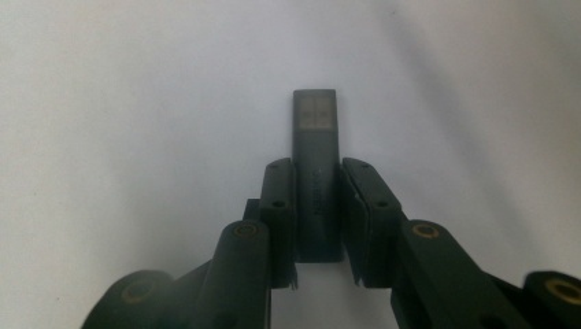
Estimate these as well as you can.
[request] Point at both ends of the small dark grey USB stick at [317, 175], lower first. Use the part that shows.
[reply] [319, 262] and [315, 90]
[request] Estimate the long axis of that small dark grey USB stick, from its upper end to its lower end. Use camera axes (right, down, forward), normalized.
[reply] (0.02, 1.00, -0.09)
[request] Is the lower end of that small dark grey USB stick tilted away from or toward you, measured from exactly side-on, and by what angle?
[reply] 3 degrees toward
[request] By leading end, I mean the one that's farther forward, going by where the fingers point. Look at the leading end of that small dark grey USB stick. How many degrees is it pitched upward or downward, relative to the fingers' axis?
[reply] 67 degrees up
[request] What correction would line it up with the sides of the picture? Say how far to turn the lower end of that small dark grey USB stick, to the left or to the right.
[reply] turn it 1 degree left
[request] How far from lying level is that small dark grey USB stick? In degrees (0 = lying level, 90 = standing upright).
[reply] 0 degrees
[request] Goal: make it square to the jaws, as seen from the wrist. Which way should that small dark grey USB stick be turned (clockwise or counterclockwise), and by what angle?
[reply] turn it 1 degree CW
